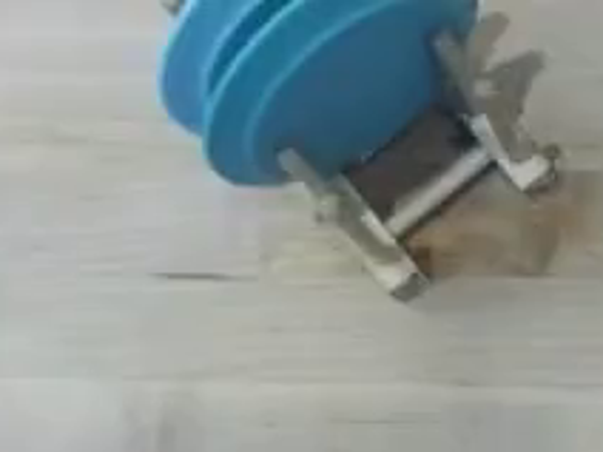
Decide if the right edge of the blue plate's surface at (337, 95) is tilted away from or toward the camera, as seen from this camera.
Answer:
away
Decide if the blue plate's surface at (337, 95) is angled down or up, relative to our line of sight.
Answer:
down
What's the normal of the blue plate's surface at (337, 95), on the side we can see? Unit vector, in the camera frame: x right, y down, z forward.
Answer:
x=0.55, y=0.75, z=-0.37
